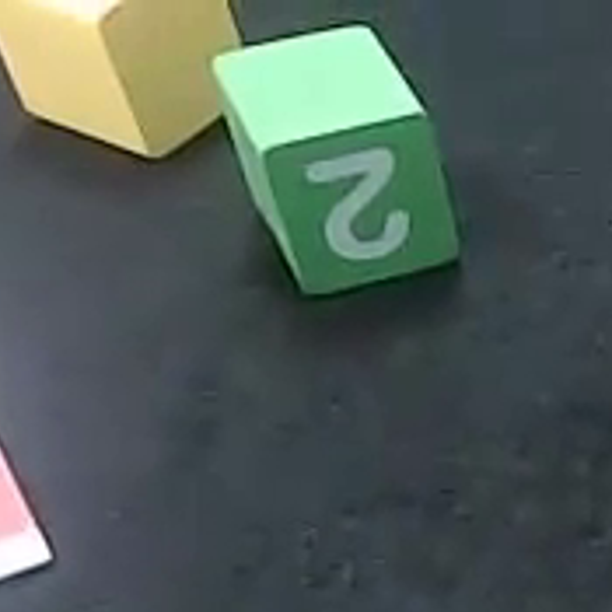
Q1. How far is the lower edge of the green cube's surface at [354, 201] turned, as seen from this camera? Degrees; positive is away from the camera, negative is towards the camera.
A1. 28

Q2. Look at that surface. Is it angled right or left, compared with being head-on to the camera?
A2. Right

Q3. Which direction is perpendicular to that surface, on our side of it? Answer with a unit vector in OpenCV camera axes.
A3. [0.20, 0.50, -0.85]

